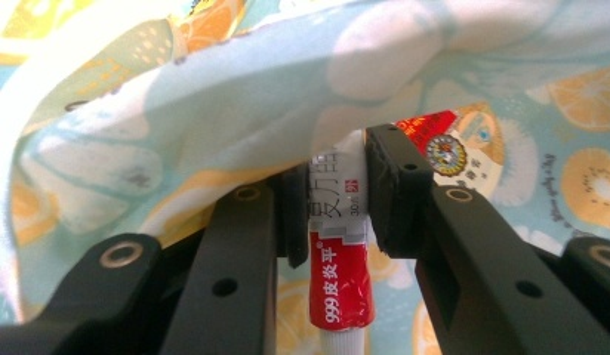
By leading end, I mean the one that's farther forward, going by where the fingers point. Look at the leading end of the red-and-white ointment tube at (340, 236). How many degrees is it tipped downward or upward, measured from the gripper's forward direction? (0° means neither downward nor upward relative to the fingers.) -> 63 deg upward.
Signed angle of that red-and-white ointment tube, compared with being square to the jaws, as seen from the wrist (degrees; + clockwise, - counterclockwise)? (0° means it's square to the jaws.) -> -1
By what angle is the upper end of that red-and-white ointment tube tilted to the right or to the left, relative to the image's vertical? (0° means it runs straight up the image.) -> 2 deg to the left.
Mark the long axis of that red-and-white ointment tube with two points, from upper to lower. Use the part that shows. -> (336, 131) and (343, 354)
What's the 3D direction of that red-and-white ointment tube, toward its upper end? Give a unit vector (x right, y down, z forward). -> x=-0.02, y=-0.99, z=0.16
